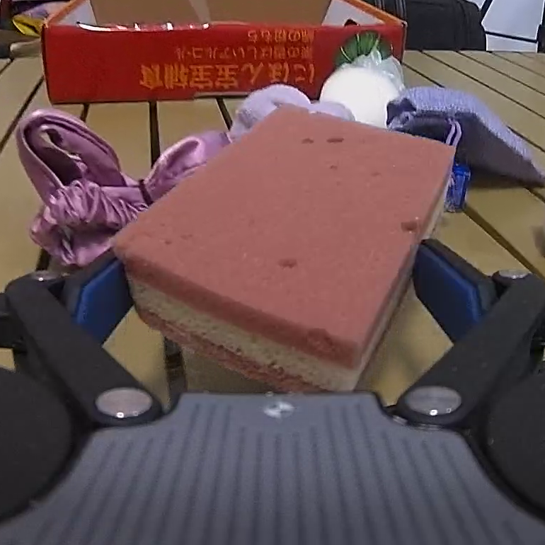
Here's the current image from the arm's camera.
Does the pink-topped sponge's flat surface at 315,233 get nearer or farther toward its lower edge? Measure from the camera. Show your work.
Normal (right, down, forward): x=0.01, y=-0.72, z=-0.70
Result: Nearer
